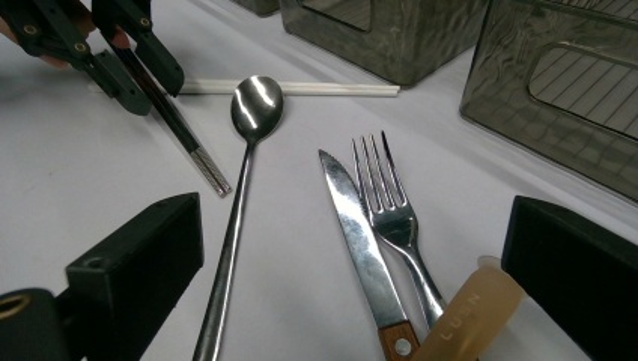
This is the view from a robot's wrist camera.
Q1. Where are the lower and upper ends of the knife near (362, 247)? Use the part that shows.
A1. (404, 360) and (325, 148)

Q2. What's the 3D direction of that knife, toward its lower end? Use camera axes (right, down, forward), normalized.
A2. [0.23, 0.72, -0.66]

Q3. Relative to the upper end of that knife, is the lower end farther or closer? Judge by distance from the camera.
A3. closer

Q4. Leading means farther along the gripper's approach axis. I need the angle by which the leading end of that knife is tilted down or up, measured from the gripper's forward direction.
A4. up by 30°

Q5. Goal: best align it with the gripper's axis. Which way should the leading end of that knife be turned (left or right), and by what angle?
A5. turn it right by 15°

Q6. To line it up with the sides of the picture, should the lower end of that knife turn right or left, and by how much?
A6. turn it left by 21°

